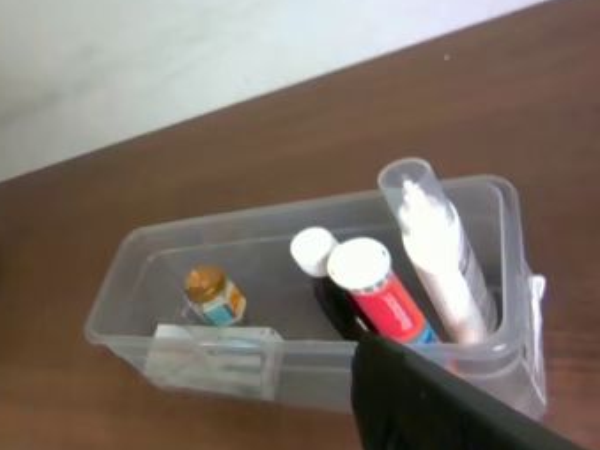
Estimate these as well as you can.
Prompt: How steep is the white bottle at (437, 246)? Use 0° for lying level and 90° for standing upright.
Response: 73°

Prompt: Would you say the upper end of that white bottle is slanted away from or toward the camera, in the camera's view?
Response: toward the camera

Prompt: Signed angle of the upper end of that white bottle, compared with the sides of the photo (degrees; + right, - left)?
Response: -24

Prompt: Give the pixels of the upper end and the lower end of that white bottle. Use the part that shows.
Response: (398, 161) and (480, 341)

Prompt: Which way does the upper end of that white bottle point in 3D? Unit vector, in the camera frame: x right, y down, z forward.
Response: x=-0.36, y=-0.81, z=-0.45

